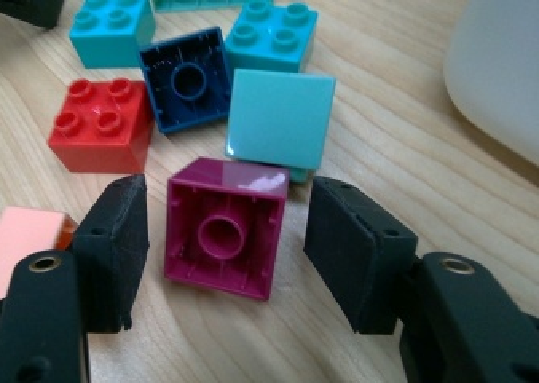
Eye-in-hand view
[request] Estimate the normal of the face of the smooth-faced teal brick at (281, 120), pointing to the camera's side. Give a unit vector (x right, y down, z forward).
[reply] [-0.08, 0.18, -0.98]
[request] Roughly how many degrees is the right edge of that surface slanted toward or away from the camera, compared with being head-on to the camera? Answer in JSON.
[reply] {"direction": "toward", "degrees": 3}
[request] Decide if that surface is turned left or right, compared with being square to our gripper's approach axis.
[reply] left
